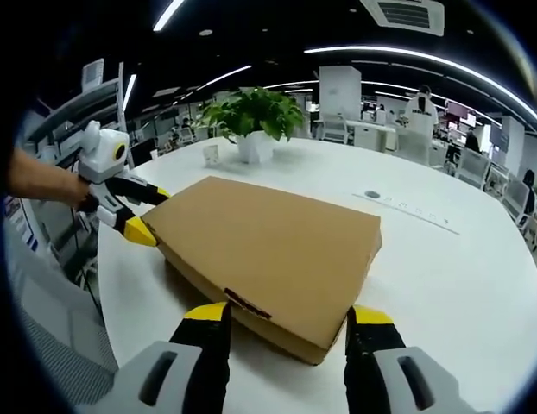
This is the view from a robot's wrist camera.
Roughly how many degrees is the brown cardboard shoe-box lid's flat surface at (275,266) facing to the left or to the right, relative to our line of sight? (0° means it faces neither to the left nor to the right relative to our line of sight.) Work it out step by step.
Normal (right, down, forward): x=-0.14, y=-0.84, z=-0.52
Result: To the left by 9°
